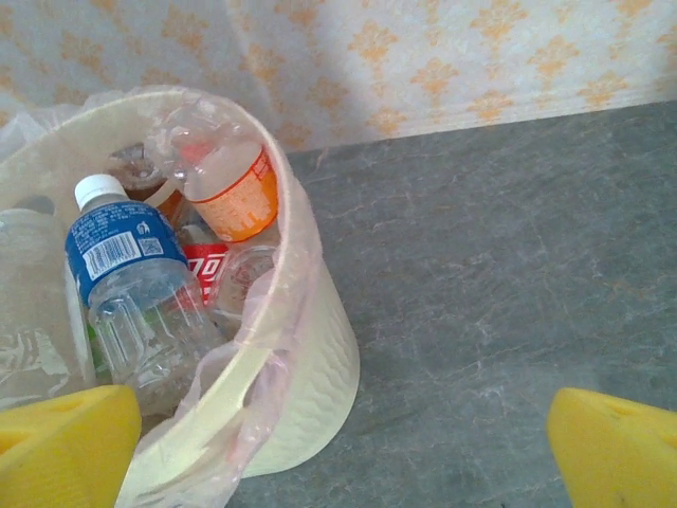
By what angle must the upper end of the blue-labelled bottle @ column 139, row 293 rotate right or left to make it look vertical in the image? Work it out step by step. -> Ends: upper column 98, row 174; lower column 179, row 407
Result: turn it right by 19 degrees
